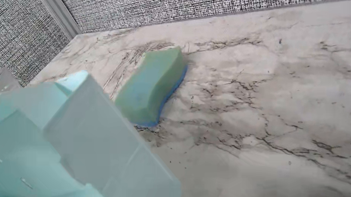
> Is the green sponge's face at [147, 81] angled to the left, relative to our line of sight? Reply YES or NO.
YES
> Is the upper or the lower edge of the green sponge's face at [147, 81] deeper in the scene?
the upper edge
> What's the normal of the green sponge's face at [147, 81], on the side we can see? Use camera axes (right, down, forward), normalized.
x=-0.38, y=-0.69, z=-0.62
